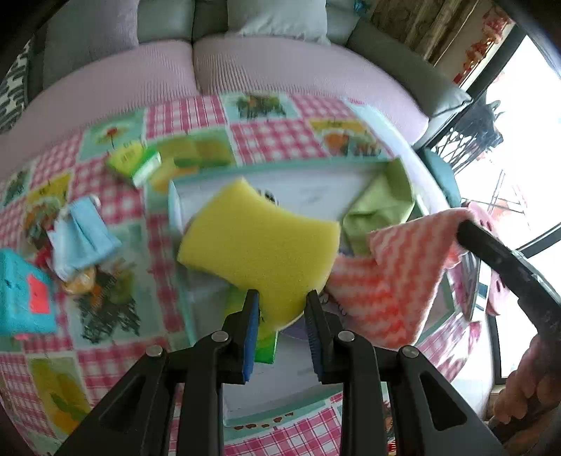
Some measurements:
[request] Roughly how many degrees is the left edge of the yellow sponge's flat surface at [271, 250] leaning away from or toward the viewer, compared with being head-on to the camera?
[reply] 6° away from the viewer
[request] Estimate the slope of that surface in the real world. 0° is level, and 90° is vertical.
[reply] 16°
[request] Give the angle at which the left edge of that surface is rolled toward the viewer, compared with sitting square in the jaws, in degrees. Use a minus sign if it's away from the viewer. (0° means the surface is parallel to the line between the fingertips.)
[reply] -5
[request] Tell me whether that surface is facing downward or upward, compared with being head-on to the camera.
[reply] upward
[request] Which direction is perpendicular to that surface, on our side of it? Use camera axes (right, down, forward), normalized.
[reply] [-0.06, -0.38, -0.92]
